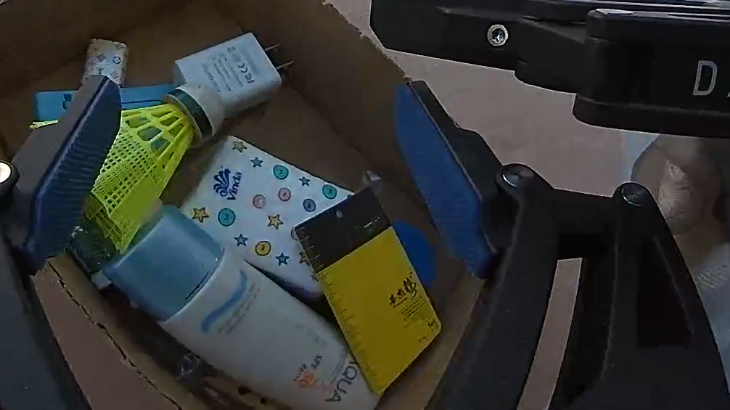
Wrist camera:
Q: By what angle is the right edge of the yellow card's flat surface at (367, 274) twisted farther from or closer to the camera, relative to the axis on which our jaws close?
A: farther by 23 degrees
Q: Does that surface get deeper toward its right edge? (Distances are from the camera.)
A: yes
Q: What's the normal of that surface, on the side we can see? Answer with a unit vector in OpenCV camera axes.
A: [0.59, -0.17, -0.79]
